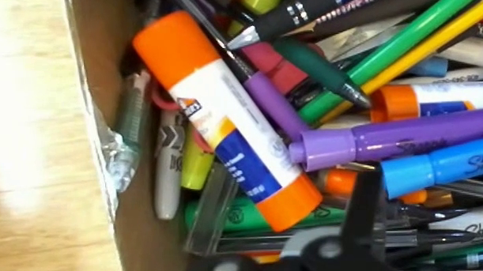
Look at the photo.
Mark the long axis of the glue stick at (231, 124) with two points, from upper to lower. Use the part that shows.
(156, 21) and (300, 220)
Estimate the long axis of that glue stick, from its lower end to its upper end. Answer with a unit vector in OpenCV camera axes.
[-0.57, -0.82, -0.03]
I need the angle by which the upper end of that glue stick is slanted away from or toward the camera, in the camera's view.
0 degrees
